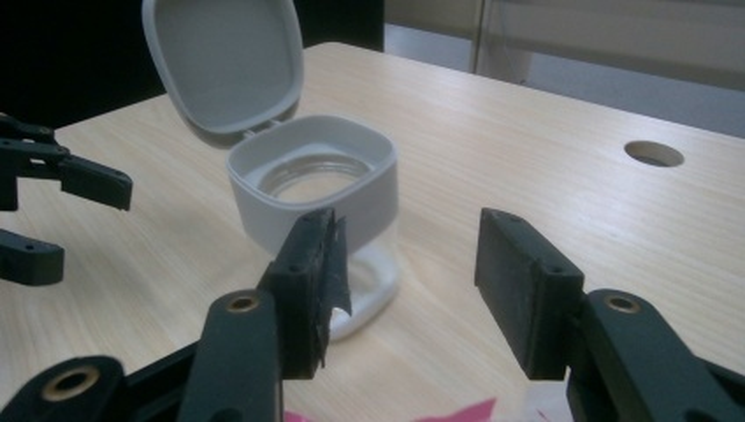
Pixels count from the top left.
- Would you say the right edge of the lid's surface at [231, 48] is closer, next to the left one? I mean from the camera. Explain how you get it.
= Normal (right, down, forward): (0.75, 0.38, -0.55)
Result: no
